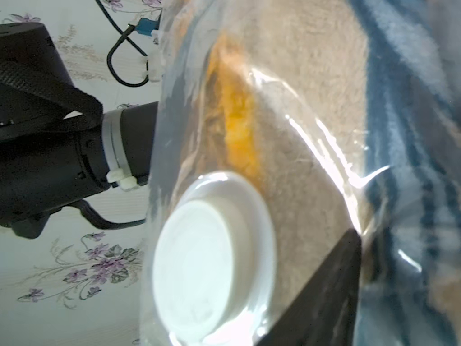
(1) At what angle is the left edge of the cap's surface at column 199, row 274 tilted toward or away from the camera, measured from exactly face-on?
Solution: Away by 57 deg.
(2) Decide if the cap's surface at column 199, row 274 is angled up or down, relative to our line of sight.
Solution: Down.
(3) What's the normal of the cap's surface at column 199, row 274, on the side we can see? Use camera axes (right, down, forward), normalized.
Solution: (-0.80, 0.09, -0.60)
